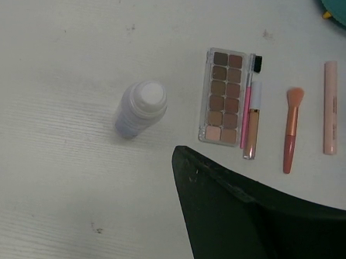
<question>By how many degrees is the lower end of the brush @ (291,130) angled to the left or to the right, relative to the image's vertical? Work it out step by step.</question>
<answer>Ends: lower (286,173); upper (295,87)
Result: 6 degrees to the left</answer>
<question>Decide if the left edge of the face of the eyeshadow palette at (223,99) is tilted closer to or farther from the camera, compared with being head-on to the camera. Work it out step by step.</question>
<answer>Normal (right, down, forward): x=0.26, y=-0.14, z=-0.96
Result: closer to the camera</answer>
